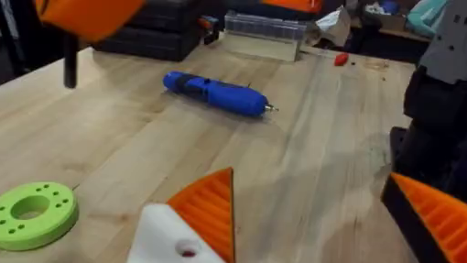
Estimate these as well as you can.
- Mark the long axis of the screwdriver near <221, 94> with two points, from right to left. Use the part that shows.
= <277, 111> and <163, 77>
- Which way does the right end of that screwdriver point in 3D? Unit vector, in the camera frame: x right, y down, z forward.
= [0.87, 0.30, -0.40]
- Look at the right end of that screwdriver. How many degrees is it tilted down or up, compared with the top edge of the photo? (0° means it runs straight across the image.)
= down by 17 degrees
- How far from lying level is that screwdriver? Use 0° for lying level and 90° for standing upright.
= 0 degrees
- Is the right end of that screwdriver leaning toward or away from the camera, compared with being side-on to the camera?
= toward the camera
